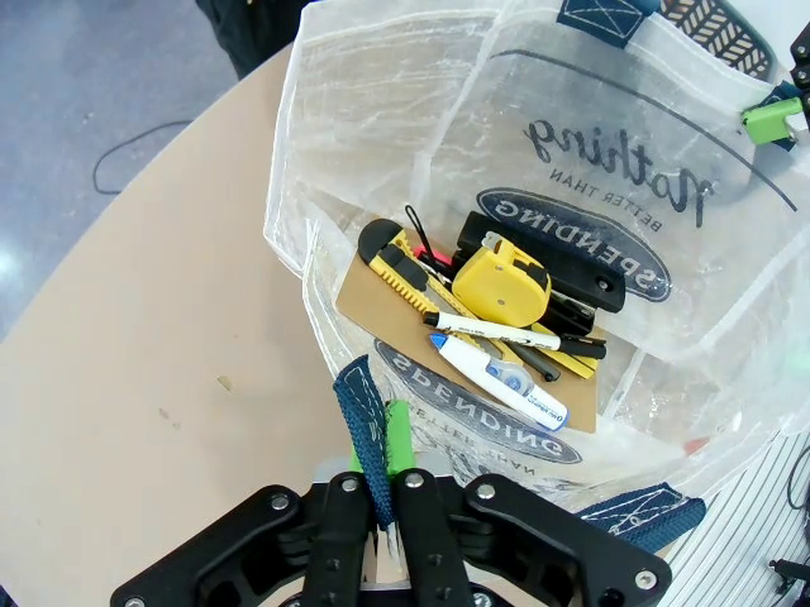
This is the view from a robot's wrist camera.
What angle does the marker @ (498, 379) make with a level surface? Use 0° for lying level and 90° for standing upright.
2°
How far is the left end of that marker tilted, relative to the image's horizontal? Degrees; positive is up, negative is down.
33
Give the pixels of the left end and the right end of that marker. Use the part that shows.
(430, 335) and (565, 422)
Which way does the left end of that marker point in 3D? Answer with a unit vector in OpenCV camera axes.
[-0.84, -0.54, -0.03]
